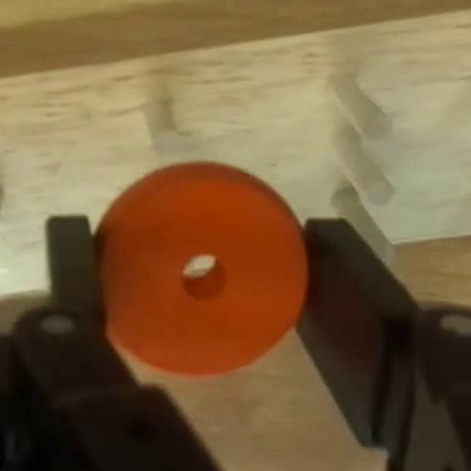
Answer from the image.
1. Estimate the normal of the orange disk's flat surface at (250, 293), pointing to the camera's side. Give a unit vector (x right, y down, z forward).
(0.19, 0.19, -0.96)
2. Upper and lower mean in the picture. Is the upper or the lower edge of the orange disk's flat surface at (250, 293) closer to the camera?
The upper edge.
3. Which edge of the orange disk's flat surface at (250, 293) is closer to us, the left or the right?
The left edge.
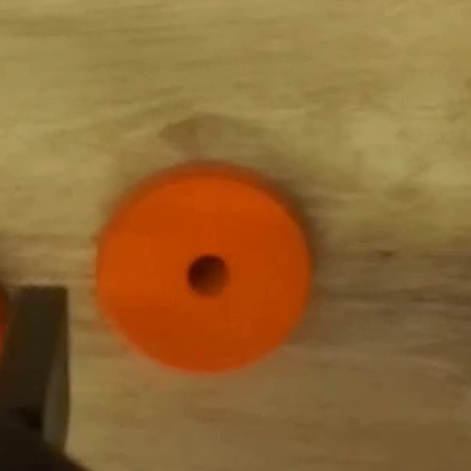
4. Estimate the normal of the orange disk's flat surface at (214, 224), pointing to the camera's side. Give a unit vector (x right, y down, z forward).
(0.09, 0.31, -0.95)
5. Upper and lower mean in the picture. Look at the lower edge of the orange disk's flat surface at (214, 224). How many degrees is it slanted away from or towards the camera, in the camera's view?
18° away from the camera.
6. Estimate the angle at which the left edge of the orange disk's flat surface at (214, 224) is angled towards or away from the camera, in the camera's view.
4° towards the camera.
